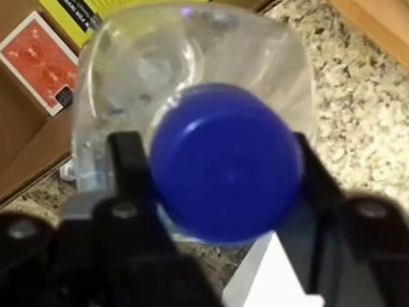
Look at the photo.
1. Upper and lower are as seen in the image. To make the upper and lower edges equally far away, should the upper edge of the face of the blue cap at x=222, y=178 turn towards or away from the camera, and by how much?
Turn it 5° away from the camera
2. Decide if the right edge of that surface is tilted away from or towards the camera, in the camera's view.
Away from the camera
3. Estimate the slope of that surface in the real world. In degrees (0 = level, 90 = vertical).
26°
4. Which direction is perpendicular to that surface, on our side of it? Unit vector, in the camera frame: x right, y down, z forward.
x=0.15, y=0.05, z=-0.99
